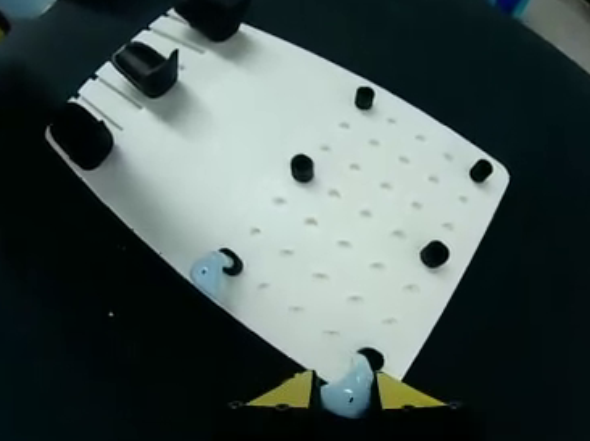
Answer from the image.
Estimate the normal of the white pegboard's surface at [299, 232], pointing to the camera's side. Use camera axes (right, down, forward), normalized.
(-0.06, -0.33, -0.94)

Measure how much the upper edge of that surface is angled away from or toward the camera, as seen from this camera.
away by 17 degrees

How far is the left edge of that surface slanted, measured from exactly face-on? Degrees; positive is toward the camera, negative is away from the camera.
-3

